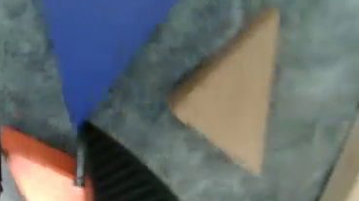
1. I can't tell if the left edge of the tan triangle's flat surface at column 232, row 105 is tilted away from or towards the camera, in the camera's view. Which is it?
Towards.
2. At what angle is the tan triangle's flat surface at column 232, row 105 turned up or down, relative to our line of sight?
28° down.
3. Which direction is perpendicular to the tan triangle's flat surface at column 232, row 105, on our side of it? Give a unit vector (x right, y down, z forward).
x=0.30, y=0.43, z=-0.85
